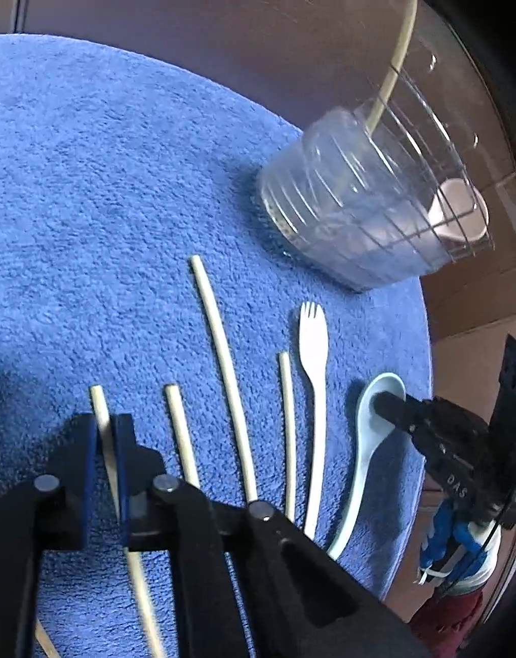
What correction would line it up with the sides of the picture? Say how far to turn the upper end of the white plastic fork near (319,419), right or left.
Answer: 0°
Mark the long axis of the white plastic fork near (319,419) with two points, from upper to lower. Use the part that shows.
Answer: (308,301) and (309,537)
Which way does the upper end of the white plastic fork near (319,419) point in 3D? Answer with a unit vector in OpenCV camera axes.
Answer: (-0.12, -0.98, 0.15)
